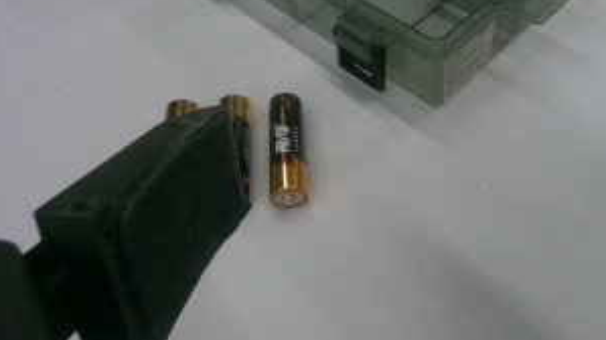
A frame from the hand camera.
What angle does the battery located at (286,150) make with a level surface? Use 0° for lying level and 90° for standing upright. 3°
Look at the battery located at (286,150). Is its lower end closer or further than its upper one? closer
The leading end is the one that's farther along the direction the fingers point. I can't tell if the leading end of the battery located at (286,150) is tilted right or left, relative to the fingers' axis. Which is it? left
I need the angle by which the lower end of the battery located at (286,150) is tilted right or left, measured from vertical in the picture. right by 2°
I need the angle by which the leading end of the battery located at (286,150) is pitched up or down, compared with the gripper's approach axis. up by 37°
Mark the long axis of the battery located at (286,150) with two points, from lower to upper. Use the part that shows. (289,207) and (284,94)
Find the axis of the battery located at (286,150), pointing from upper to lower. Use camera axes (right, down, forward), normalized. [0.06, 0.85, -0.53]
